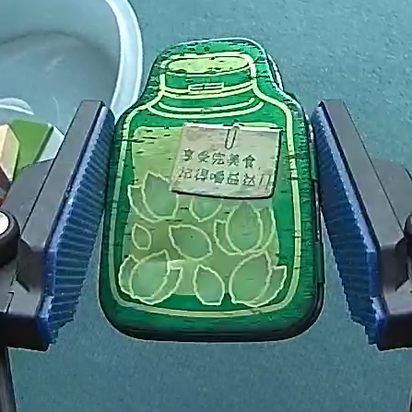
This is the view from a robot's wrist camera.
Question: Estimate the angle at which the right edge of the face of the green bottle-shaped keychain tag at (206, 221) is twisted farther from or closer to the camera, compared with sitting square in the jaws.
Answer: Closer by 5 degrees.

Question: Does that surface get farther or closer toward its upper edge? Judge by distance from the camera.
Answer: Farther.

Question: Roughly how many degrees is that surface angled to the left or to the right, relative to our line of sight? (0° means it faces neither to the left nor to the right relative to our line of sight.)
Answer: Left by 6 degrees.

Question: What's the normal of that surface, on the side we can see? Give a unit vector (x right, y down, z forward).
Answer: (-0.10, -0.20, -0.97)

